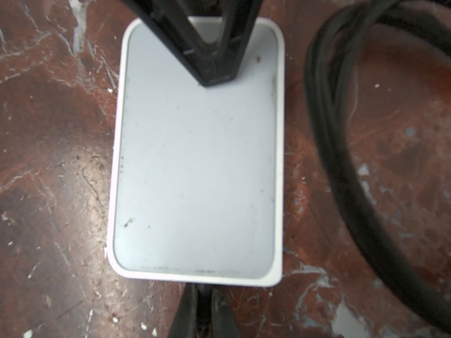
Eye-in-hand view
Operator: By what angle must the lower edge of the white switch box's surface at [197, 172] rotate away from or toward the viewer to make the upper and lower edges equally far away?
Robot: Turn it 7° away from the viewer
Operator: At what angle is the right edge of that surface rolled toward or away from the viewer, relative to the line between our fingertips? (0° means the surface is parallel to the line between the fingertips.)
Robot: 4° toward
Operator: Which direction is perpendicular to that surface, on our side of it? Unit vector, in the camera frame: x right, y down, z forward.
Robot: [0.05, -0.14, -0.99]
